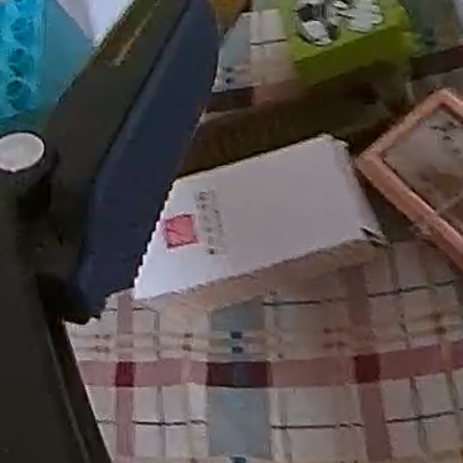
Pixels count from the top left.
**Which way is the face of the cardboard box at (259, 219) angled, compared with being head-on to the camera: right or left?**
Left

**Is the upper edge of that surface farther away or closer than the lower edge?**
Farther away

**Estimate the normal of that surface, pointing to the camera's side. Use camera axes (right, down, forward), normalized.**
x=-0.38, y=-0.36, z=-0.85

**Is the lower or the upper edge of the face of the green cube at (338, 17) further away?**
Upper

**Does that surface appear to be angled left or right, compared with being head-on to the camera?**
Left

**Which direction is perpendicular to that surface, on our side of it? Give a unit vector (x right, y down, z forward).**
x=-0.35, y=-0.36, z=-0.86

